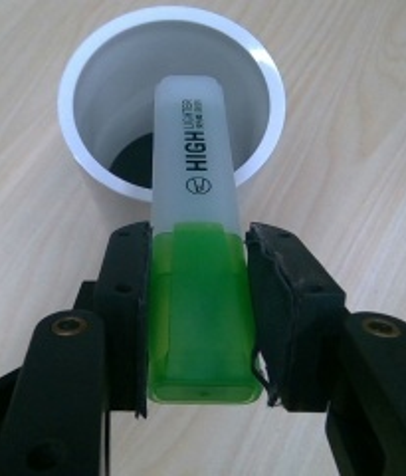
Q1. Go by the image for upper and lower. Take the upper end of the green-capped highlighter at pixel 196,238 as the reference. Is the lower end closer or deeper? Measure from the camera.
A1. Closer.

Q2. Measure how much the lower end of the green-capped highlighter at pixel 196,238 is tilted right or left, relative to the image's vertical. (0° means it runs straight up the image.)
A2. 2 degrees right.

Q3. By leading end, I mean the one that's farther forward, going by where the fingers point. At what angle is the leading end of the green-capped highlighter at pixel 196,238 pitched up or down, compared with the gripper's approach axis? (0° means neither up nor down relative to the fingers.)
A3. 37 degrees up.

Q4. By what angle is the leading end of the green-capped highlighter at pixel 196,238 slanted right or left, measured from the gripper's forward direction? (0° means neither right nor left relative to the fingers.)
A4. 1 degree right.

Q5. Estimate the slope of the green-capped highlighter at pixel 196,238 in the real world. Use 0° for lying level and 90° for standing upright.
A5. 19 degrees.

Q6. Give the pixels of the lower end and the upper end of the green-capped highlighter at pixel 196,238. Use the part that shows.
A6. 203,401 and 189,75

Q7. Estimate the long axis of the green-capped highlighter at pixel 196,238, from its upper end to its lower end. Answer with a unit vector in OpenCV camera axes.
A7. (0.04, 0.81, -0.58)

